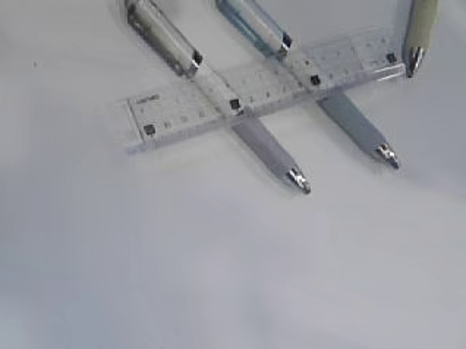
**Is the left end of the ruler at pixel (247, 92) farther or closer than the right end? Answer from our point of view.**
Closer.

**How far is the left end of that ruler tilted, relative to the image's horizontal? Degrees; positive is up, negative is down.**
-17

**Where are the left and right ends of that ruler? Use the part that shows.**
(113, 132) and (401, 46)

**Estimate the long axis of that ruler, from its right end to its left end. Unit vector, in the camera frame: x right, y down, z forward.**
x=-0.80, y=0.24, z=-0.55

